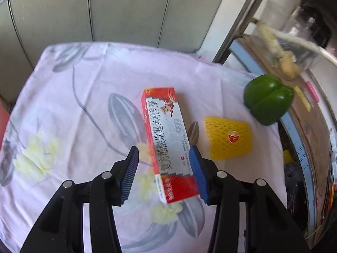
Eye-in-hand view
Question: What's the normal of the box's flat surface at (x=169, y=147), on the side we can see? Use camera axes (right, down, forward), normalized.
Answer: [0.23, -0.35, -0.91]

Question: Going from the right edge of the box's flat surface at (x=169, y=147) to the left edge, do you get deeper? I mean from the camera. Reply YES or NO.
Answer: NO

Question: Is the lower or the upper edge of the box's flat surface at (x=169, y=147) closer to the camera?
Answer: lower

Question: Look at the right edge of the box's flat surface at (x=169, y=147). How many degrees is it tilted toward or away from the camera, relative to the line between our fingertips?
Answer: 11 deg away

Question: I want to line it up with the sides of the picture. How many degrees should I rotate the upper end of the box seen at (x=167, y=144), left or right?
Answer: turn it 10 deg right

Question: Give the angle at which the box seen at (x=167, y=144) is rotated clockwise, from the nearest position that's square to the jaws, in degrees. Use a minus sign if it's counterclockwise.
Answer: -12

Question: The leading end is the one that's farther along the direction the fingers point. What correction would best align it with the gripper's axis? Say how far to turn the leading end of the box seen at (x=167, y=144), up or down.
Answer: turn it 51 deg down

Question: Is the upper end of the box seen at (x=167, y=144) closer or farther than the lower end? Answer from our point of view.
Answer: farther

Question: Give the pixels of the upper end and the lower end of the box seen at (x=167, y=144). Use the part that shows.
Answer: (x=157, y=86) and (x=178, y=201)

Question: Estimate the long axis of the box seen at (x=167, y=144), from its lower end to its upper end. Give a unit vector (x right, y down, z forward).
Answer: [-0.18, -0.93, 0.32]

